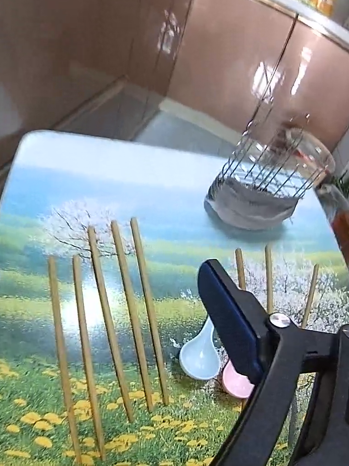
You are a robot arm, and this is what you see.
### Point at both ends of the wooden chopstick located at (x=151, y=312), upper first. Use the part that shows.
(x=132, y=217) and (x=167, y=405)

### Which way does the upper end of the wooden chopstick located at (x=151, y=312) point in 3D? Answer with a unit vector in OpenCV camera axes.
x=-0.26, y=-0.84, z=0.48

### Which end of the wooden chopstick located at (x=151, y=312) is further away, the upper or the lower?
the upper end

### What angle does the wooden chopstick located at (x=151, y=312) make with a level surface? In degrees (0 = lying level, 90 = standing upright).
1°

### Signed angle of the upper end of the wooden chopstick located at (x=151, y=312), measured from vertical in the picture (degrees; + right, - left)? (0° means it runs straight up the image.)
-10

